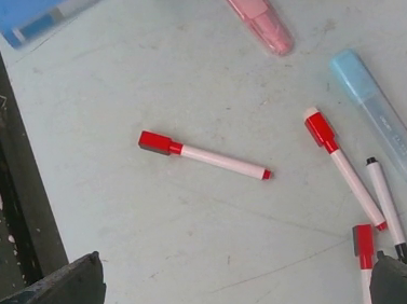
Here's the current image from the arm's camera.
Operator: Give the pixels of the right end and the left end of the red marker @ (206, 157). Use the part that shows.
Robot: (271, 175) and (139, 138)
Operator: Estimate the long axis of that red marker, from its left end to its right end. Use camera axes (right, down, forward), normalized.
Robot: [0.96, 0.27, -0.09]
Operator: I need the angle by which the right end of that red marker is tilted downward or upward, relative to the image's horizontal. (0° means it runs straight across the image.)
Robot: down by 16 degrees
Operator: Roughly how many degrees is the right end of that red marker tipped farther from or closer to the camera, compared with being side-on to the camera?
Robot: closer by 5 degrees
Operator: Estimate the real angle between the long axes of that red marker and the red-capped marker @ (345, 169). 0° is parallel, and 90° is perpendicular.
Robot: 43 degrees
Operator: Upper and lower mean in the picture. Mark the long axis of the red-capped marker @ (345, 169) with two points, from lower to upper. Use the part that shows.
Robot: (383, 229) and (308, 110)
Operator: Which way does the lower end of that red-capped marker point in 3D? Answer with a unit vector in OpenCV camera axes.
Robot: [0.51, 0.83, -0.23]
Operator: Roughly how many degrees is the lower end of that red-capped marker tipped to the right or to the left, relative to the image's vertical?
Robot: right by 32 degrees
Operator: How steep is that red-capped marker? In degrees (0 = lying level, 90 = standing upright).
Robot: 4 degrees
